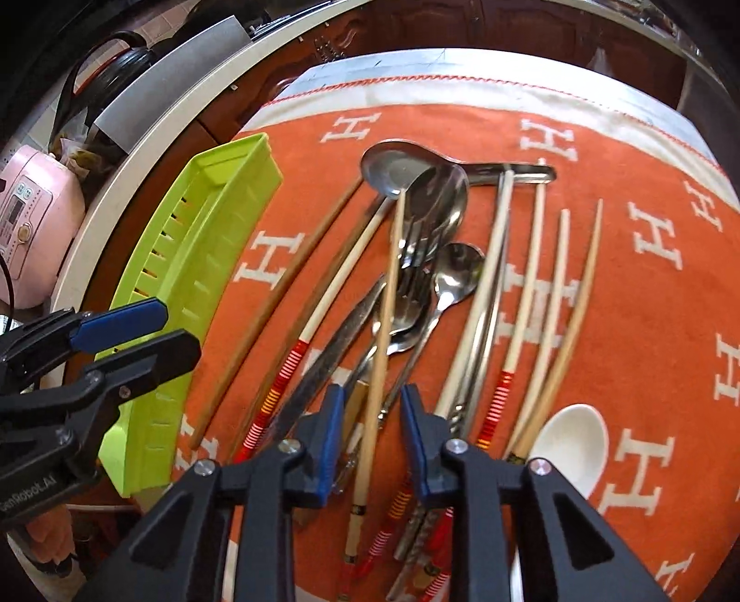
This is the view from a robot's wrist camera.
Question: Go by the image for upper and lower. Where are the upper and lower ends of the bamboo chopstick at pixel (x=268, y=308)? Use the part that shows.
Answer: (x=363, y=177) and (x=191, y=448)

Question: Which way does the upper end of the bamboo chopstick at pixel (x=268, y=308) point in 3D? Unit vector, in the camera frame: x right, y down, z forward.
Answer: x=0.52, y=-0.83, z=0.19

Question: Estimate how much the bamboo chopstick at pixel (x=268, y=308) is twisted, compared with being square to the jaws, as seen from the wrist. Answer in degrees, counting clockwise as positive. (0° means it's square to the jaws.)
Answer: 34

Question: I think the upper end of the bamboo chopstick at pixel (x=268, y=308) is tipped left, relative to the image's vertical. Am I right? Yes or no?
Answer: no

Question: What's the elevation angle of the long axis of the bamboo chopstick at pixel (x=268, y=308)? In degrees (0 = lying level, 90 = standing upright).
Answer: 0°

